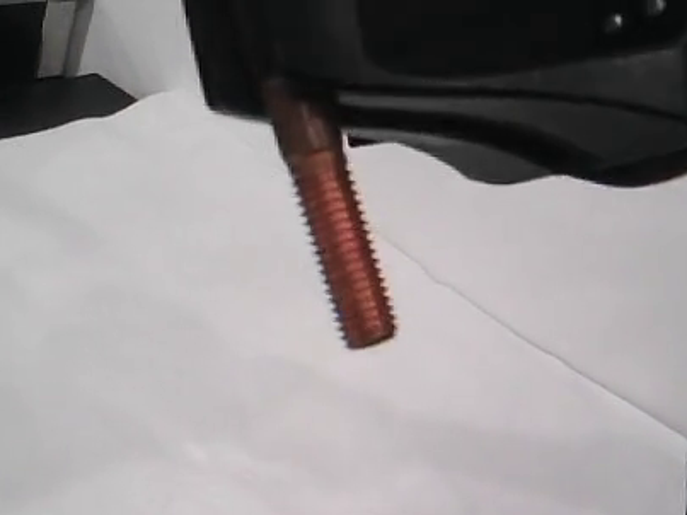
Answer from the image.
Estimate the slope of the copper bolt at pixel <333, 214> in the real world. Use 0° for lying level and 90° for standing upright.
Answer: 39 deg
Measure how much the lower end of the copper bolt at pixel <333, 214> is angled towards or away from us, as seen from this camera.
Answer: 3 deg towards us
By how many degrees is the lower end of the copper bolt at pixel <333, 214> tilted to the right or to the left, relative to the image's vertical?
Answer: 17 deg to the right
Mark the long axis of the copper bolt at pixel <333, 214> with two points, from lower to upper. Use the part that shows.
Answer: <373, 345> and <290, 73>
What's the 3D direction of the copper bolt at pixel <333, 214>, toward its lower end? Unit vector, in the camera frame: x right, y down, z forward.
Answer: x=0.29, y=0.96, z=0.00
